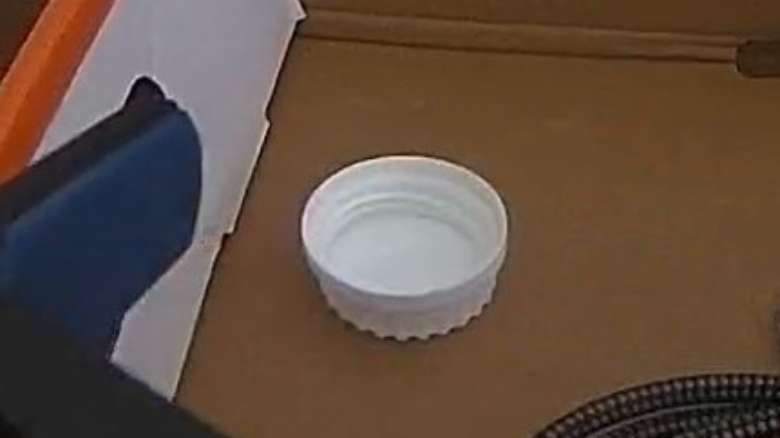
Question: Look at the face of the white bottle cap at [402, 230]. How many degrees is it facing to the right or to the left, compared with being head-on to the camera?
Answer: 0 degrees

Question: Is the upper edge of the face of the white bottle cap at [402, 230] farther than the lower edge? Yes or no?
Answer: yes

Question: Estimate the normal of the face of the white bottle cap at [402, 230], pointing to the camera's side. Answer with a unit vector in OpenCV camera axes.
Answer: [-0.01, -0.63, -0.78]

